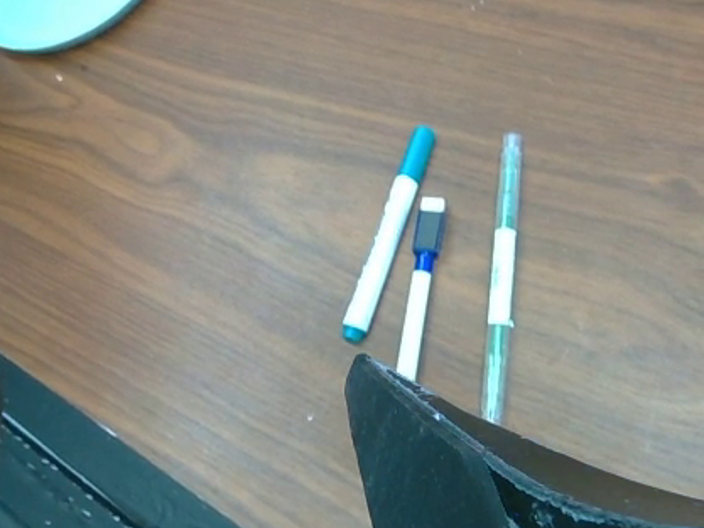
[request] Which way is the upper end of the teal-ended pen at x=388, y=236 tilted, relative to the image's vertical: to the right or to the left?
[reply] To the right
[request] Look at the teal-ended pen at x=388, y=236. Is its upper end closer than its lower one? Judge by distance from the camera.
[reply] Nope
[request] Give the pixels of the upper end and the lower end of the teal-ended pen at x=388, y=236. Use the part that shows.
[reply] x=427, y=126 and x=350, y=341
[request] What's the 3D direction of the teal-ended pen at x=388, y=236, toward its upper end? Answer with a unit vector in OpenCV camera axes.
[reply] [0.32, -0.92, 0.21]
